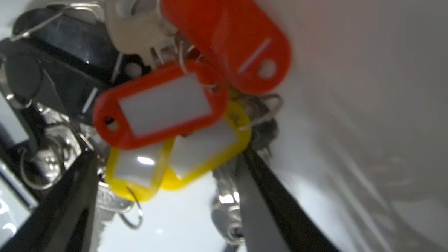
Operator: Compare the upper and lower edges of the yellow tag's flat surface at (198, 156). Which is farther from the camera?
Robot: Lower.
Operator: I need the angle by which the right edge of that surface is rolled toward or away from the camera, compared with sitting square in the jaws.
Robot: 3° toward.
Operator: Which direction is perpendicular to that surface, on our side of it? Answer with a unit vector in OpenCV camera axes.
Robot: x=0.18, y=0.53, z=-0.83
